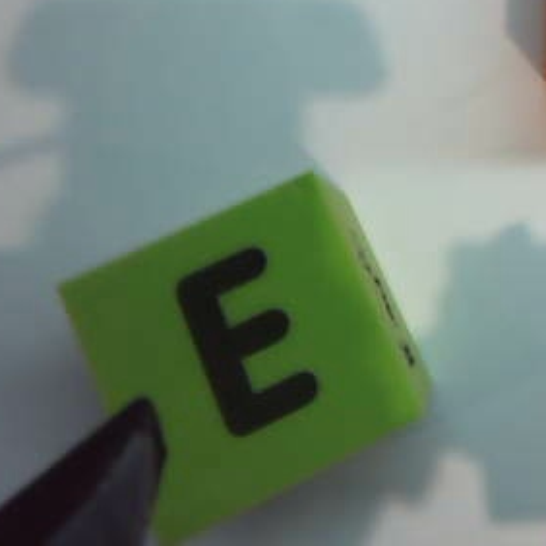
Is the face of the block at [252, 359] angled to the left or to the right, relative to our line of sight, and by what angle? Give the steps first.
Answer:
Normal (right, down, forward): [-0.20, -0.03, -0.98]
Result: to the left by 13 degrees
